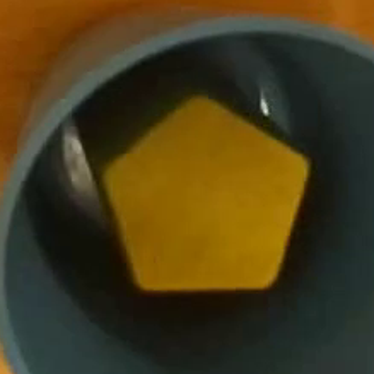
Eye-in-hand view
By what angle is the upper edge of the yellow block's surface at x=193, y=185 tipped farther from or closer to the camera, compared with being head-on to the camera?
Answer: closer by 4 deg
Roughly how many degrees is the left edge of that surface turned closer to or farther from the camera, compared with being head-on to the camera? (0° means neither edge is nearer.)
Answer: closer by 1 deg
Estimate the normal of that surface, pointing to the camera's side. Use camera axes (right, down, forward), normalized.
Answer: x=0.01, y=0.07, z=-1.00
